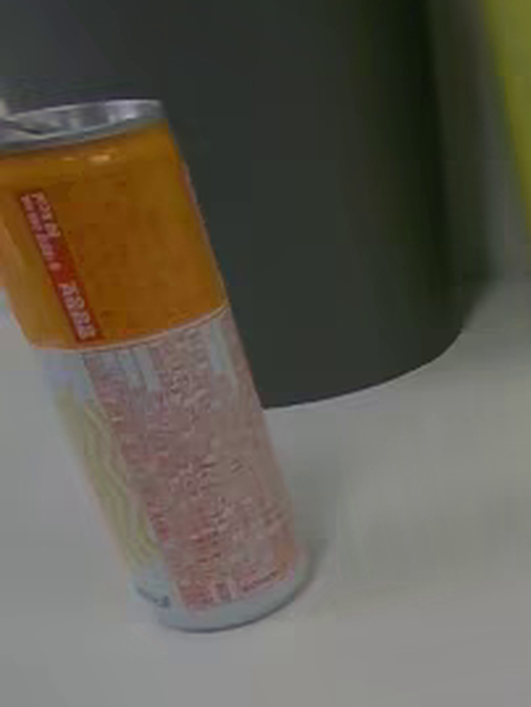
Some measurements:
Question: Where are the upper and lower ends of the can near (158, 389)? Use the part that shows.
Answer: (60, 105) and (239, 624)

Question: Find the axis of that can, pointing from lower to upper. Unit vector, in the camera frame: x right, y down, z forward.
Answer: (-0.21, -0.93, -0.31)

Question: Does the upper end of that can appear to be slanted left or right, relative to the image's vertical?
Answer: left

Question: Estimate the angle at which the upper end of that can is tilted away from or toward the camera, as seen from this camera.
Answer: toward by 20 deg

